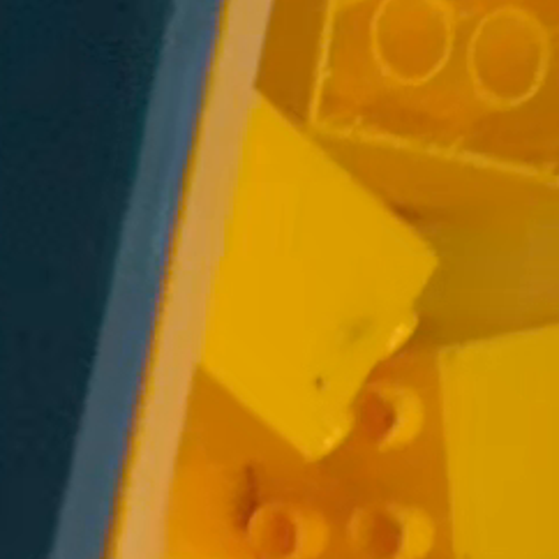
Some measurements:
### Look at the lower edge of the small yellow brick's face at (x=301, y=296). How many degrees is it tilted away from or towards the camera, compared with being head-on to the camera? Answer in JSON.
{"direction": "towards", "degrees": 7}

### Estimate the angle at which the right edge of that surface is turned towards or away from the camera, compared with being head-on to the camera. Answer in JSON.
{"direction": "away", "degrees": 45}

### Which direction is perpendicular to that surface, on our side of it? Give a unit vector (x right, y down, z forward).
[0.70, -0.10, -0.71]

